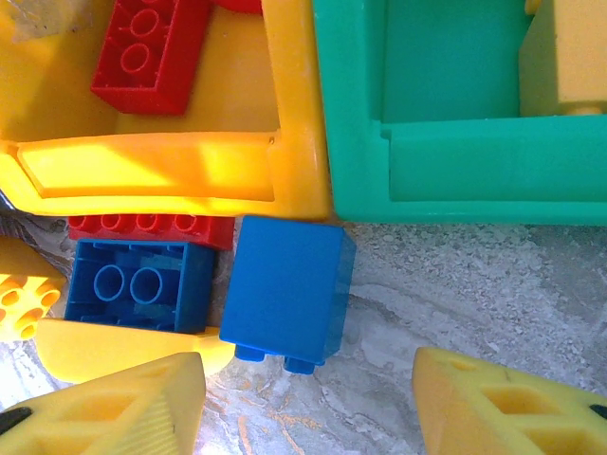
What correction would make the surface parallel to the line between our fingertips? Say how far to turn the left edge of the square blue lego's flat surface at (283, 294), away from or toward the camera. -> Turn it toward the camera by 14°
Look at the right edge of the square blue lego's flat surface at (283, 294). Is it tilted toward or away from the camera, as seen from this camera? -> Toward the camera
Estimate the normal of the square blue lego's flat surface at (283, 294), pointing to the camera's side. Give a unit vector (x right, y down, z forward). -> x=-0.26, y=-0.19, z=-0.95
